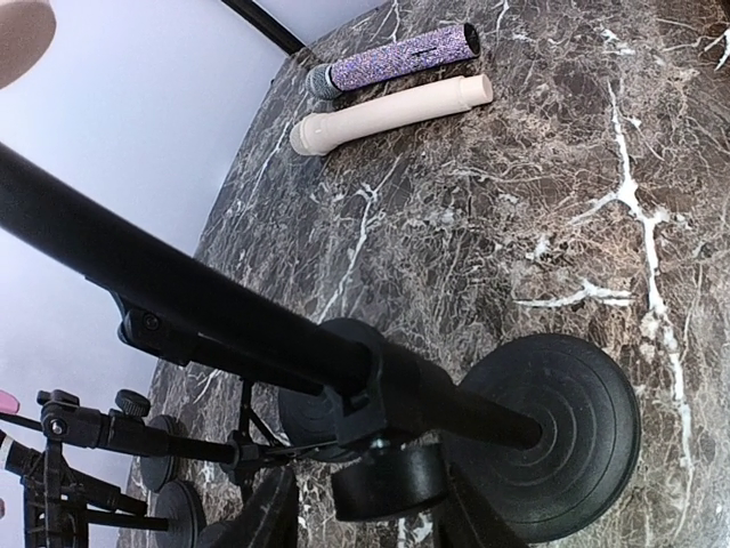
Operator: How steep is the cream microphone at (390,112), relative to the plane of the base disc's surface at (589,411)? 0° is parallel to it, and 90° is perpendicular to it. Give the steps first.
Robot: Ends: right (492,88); left (291,144)
Axis, left to right (right, down, forward): x=0.78, y=0.00, z=-0.62
Other normal: x=-0.62, y=-0.42, z=-0.67
Result: 4 degrees
